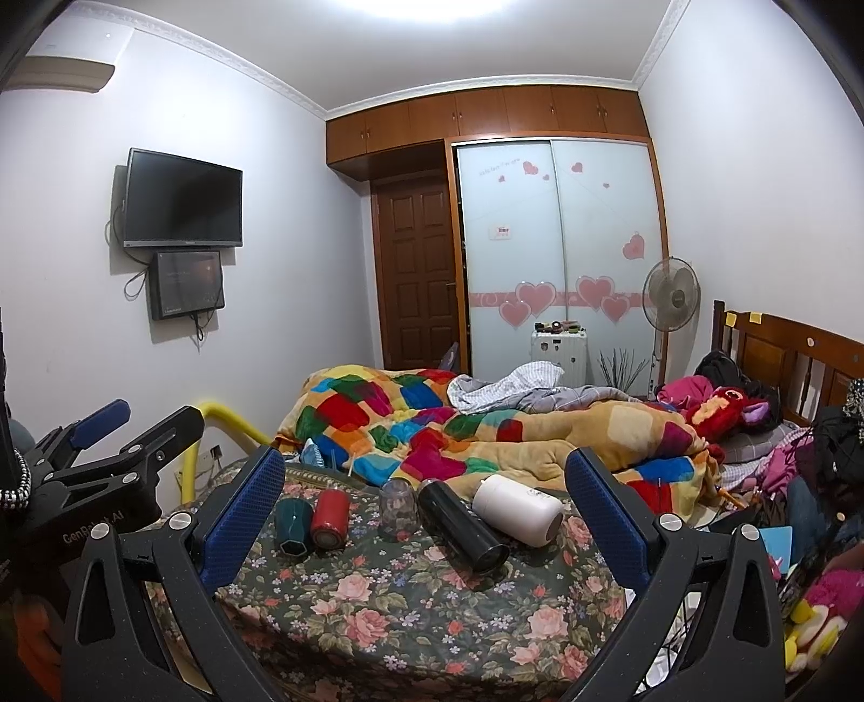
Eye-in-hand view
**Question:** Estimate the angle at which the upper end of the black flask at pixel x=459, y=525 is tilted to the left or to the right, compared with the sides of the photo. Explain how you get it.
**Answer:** Ends: upper x=423, y=481; lower x=496, y=568
Result: Left by 40°

